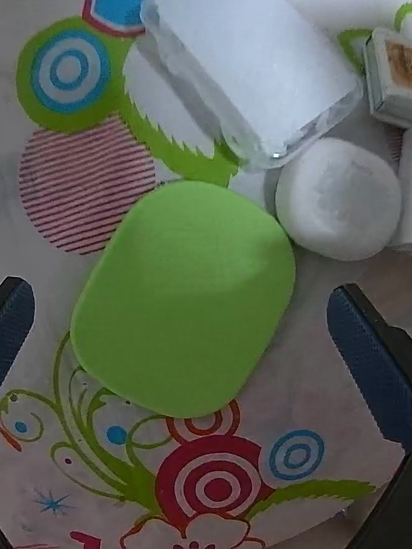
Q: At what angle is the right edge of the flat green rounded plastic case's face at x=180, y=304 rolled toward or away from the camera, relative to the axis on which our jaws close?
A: 0 deg
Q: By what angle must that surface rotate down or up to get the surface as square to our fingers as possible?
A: turn it 27 deg down
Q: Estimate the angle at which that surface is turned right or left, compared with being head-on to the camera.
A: 1 deg right
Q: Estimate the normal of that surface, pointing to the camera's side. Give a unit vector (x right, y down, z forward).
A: (0.09, 0.06, -0.99)
